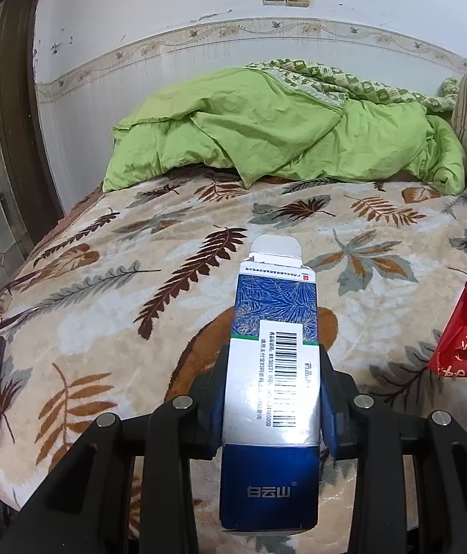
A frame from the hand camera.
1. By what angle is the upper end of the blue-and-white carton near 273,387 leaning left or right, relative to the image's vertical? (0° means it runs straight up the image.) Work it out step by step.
Ends: upper 277,235; lower 269,534
Result: Right by 1°.
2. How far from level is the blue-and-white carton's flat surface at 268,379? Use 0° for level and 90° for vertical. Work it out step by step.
Normal (right, down, forward): (0.02, -0.53, -0.85)
Up: (-0.12, -0.80, -0.59)
Result: 23°.
